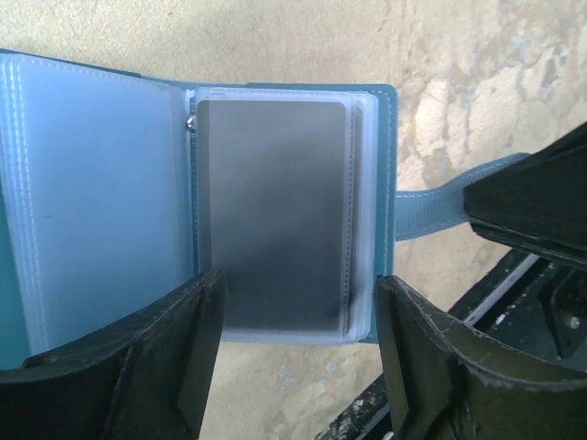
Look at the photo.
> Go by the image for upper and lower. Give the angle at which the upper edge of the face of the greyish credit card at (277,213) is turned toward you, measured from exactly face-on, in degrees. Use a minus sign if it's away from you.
7
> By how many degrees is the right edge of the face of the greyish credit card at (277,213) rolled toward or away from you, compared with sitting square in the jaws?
0 degrees
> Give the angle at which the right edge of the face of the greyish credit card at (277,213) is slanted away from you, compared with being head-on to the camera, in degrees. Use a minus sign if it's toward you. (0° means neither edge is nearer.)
-5
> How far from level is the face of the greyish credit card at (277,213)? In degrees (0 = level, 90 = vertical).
32 degrees
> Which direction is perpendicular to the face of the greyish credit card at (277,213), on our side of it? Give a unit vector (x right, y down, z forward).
[-0.05, 0.13, -0.99]
